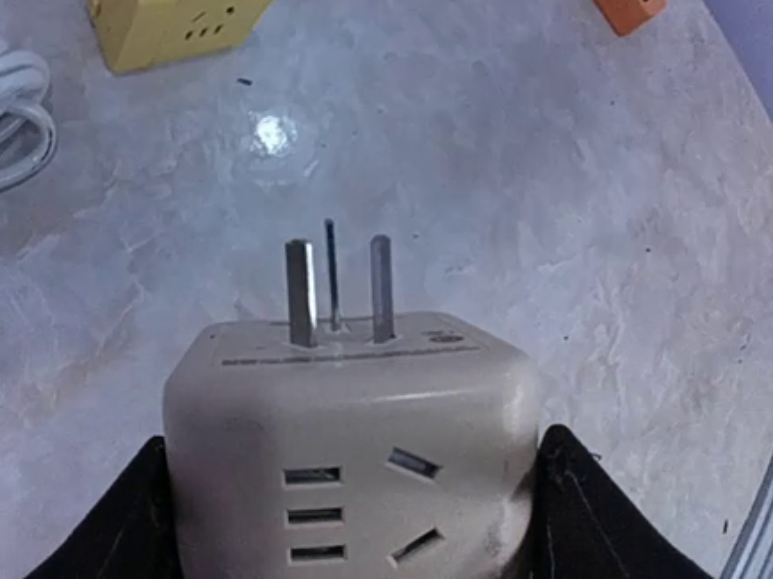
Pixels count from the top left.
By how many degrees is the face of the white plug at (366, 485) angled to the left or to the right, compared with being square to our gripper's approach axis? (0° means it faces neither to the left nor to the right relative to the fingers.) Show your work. Normal (right, down, forward): x=0.16, y=0.10, z=-0.98
Fingers: x=-0.06, y=-0.62, z=0.78
Result: Right by 7°.
